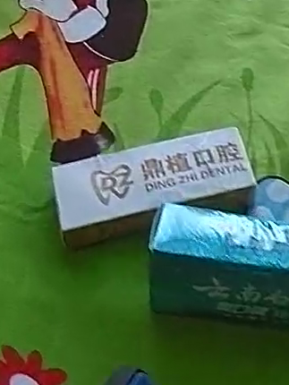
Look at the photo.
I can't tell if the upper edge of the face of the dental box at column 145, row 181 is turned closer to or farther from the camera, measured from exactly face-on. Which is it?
Farther from the camera

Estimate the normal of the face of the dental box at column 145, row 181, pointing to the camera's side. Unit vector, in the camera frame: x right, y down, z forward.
(-0.04, -0.54, -0.84)

